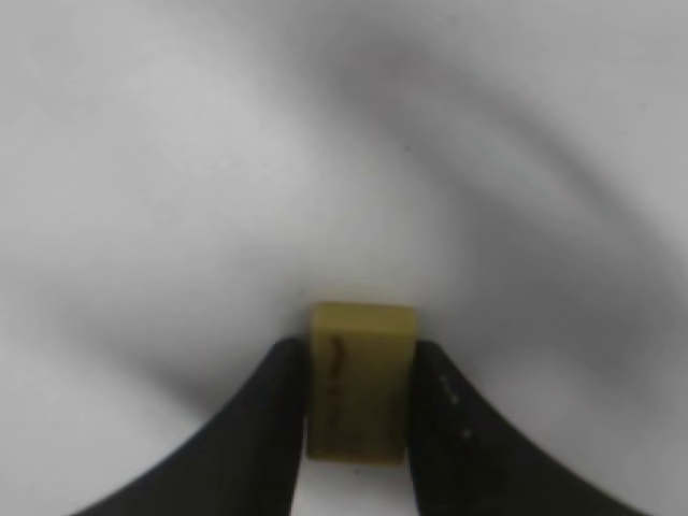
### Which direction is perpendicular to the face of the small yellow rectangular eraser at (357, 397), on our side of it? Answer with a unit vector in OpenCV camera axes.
(-0.05, 0.26, -0.97)

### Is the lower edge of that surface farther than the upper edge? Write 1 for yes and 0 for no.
1

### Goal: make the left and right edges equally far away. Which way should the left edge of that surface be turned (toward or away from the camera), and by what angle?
Turn it toward the camera by 2 deg.

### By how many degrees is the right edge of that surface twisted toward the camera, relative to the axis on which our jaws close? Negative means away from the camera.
3

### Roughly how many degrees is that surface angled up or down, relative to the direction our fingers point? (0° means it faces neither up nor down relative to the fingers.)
Up by 8 deg.

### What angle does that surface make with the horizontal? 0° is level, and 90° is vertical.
5 deg.

